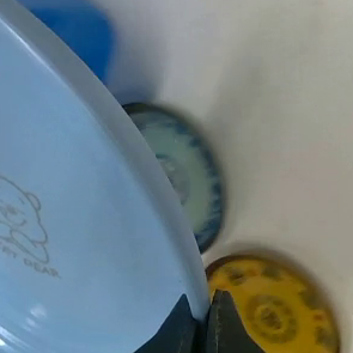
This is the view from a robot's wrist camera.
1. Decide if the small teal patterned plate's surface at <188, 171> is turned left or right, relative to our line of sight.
Left
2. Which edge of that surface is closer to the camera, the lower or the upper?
Upper
